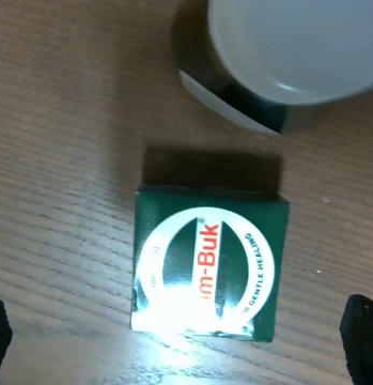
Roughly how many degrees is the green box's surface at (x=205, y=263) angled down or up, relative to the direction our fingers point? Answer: Up by 17°
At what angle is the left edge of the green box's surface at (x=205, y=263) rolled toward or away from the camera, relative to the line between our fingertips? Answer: Away by 5°
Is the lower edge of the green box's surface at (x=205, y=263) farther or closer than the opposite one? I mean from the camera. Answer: Farther
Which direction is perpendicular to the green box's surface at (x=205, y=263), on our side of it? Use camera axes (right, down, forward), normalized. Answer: x=-0.03, y=0.16, z=-0.99
